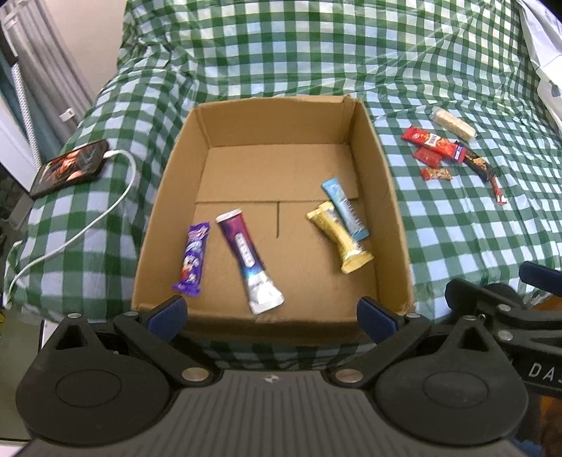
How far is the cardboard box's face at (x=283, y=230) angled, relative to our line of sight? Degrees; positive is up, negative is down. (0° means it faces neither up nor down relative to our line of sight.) 30
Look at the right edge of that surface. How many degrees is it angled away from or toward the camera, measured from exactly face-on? Toward the camera by 4°
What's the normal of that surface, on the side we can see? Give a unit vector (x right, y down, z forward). (-0.06, -0.50, -0.86)
